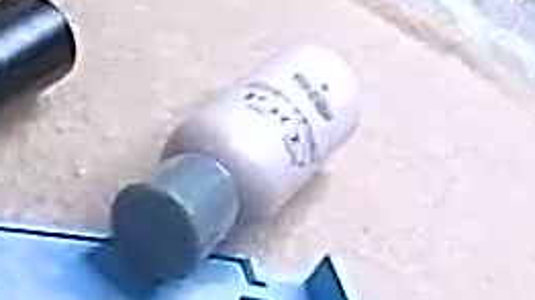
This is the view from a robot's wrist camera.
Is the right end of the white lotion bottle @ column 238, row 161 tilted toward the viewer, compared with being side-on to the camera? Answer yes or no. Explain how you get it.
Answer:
Ends: right column 348, row 65; left column 126, row 258
Axis, left to right (right, down, forward): (0.45, -0.39, 0.80)
Result: No
